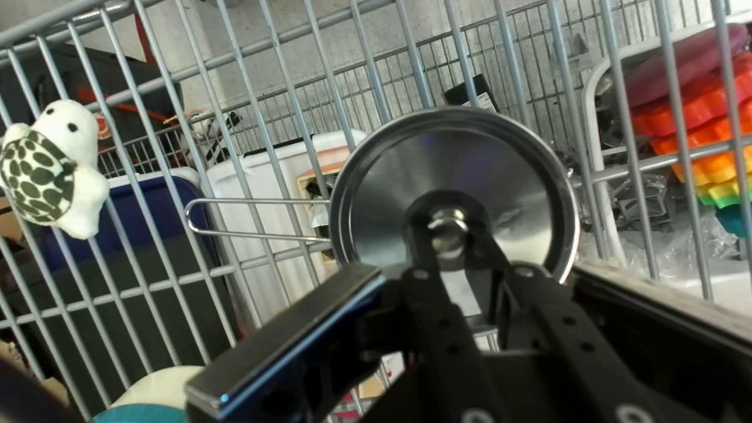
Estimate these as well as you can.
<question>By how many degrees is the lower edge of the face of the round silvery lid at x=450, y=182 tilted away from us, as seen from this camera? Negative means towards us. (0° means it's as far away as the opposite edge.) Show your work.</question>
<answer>Normal (right, down, forward): x=-0.08, y=0.18, z=-0.98
Result: 7</answer>
